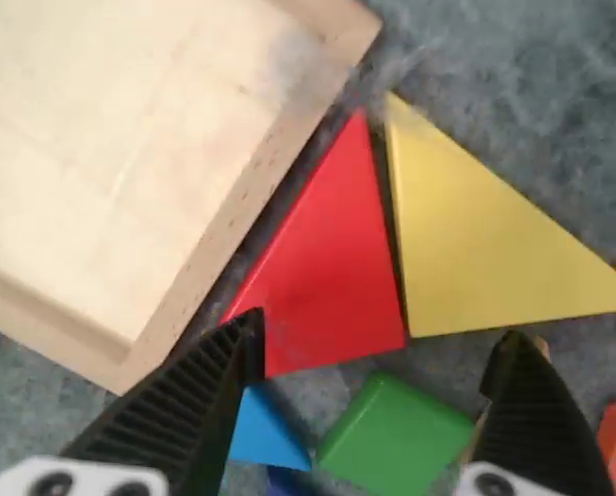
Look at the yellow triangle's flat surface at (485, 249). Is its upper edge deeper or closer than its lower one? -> Closer.
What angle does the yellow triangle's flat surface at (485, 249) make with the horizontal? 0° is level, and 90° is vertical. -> 1 degree.
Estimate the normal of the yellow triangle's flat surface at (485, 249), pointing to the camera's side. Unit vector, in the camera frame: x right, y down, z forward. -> [0.04, 0.26, -0.96]
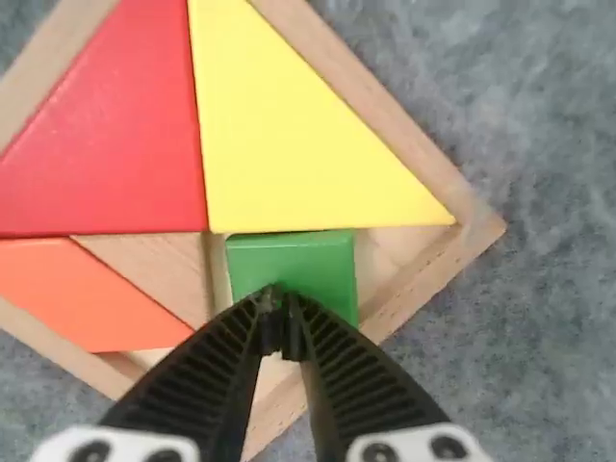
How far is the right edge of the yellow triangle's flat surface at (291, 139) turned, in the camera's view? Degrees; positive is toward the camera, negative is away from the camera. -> -3
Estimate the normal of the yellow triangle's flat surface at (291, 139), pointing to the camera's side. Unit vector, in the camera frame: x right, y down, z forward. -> [0.09, 0.31, -0.95]
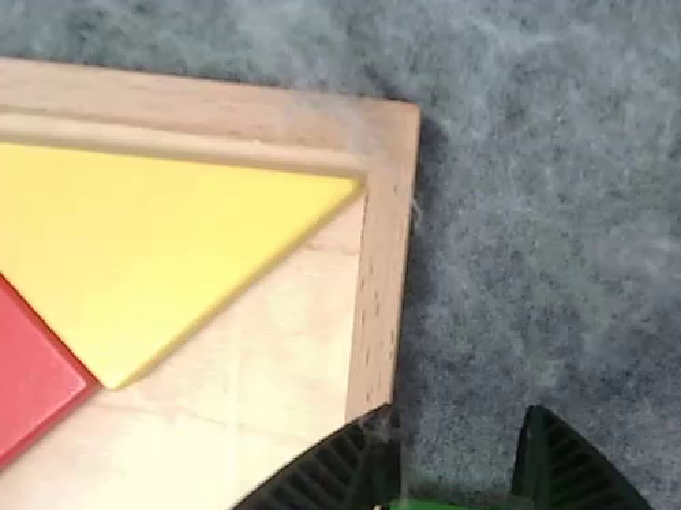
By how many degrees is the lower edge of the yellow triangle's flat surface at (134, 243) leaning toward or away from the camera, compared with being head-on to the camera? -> Away from the camera by 2 degrees.
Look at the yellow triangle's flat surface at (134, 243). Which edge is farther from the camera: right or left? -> The left edge.
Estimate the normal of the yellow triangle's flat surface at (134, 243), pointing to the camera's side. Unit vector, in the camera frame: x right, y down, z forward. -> [-0.14, 0.04, -0.99]
